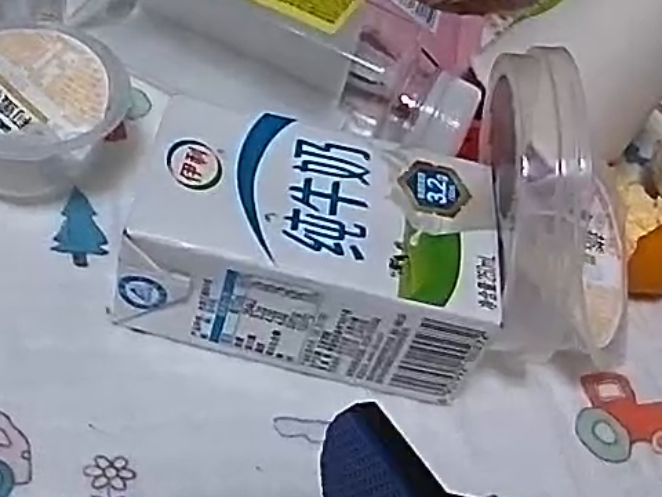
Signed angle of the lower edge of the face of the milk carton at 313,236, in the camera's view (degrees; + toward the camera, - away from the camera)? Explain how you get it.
Normal (right, down, forward): x=0.25, y=-0.68, z=-0.69
Result: 45
